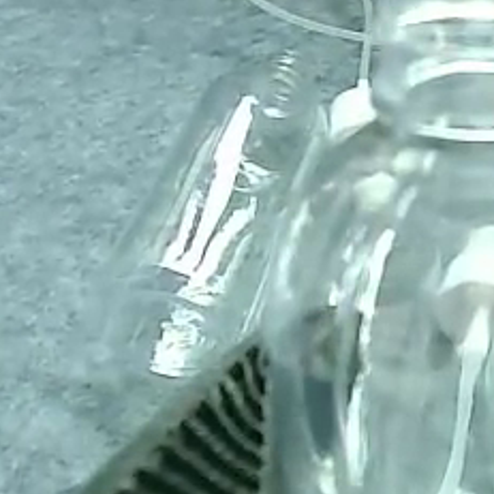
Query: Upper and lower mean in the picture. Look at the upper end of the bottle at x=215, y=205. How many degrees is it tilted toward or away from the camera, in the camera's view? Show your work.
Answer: Ends: upper x=285, y=50; lower x=140, y=370
Axis, lower to upper (right, down, forward): [0.26, -0.70, 0.66]
Result: Away by 44 deg.
